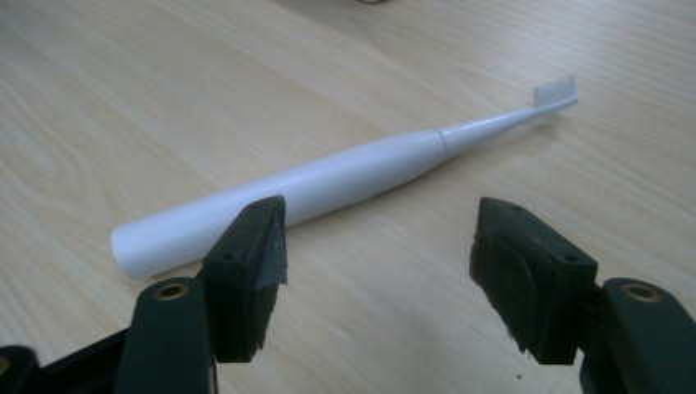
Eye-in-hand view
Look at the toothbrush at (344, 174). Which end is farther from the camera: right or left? Right.
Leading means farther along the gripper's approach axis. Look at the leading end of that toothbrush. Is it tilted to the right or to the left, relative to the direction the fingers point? Right.
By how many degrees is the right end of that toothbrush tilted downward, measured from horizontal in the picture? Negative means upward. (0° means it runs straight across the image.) -18
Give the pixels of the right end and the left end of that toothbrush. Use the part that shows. (581, 99) and (111, 249)
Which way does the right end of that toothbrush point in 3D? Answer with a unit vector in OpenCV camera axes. [0.93, -0.31, 0.17]
